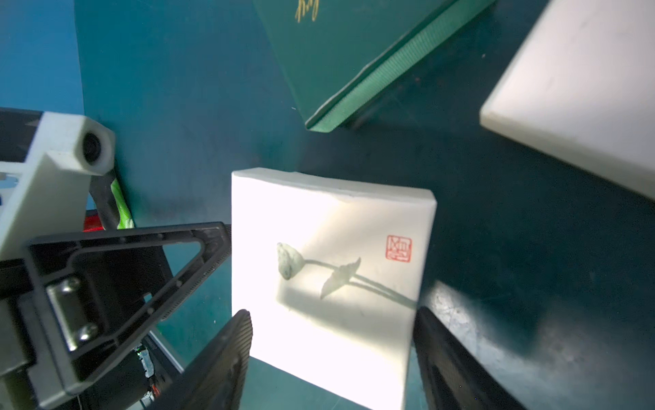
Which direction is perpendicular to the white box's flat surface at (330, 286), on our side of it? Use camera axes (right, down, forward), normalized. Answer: (-0.35, 0.15, -0.93)
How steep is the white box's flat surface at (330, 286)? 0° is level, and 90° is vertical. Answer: 13°.
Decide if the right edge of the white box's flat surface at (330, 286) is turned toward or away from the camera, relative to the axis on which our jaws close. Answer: Toward.
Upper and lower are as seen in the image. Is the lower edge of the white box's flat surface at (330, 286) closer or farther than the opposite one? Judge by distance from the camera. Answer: Farther.
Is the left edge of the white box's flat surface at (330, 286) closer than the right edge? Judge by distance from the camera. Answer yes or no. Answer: No.
